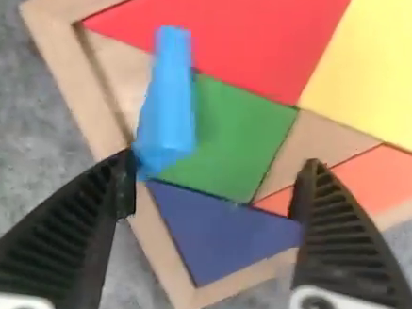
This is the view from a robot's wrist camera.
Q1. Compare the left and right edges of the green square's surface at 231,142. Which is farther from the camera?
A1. the right edge

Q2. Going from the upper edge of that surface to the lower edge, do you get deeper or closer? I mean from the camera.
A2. deeper

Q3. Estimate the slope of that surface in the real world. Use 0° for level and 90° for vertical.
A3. 1°

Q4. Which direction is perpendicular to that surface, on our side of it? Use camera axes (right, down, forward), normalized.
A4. x=0.18, y=0.42, z=-0.89

